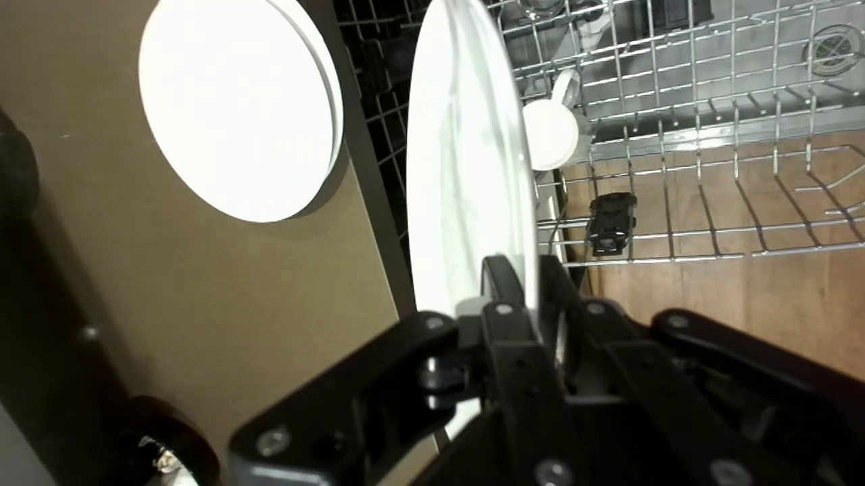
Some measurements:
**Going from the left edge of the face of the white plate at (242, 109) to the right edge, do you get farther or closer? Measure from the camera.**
closer

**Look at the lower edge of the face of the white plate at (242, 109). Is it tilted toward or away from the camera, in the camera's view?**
away from the camera

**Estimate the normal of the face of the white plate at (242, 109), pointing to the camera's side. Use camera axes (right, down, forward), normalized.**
x=-0.38, y=0.44, z=-0.82

